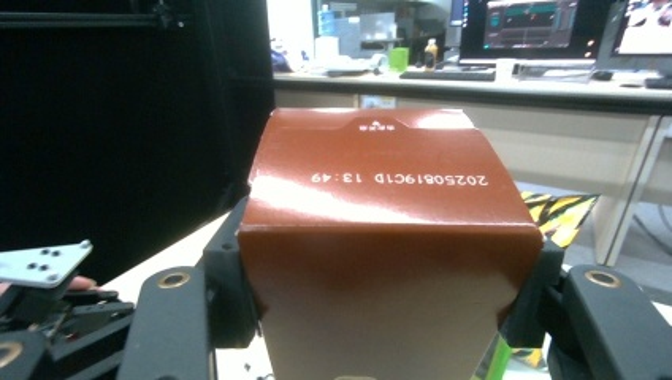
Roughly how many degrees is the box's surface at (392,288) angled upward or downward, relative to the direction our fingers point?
18 deg downward

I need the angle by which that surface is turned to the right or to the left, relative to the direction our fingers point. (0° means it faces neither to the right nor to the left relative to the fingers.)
1 deg to the left

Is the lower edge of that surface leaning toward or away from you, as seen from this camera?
away from me

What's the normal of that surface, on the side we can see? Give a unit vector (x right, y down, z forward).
(-0.01, 0.58, -0.82)

